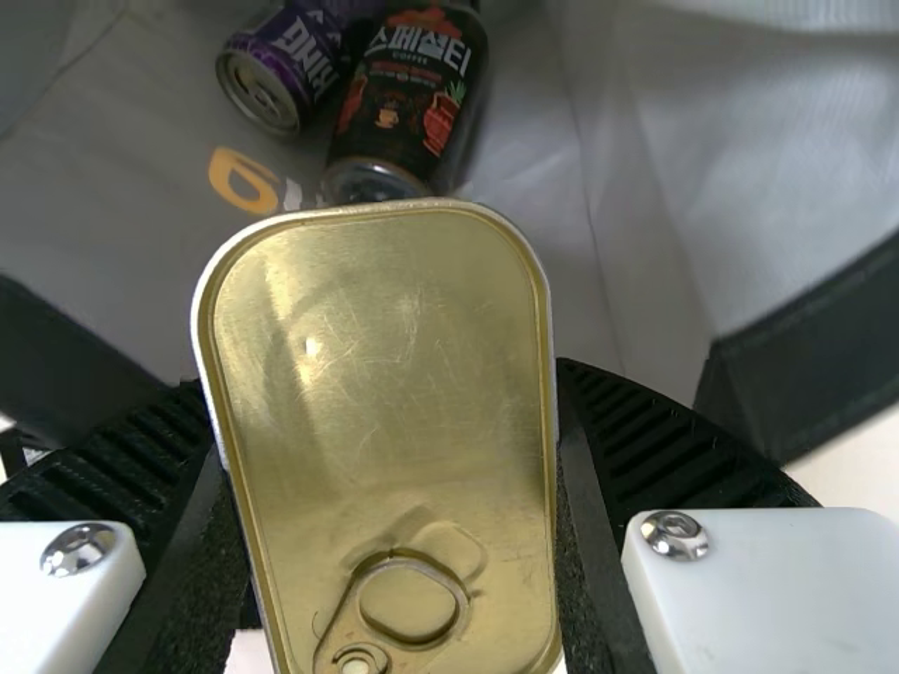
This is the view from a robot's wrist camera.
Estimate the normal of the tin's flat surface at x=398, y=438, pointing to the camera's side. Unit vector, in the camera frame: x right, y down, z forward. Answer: [0.12, 0.14, -0.98]
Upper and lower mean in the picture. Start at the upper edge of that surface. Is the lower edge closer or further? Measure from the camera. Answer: further
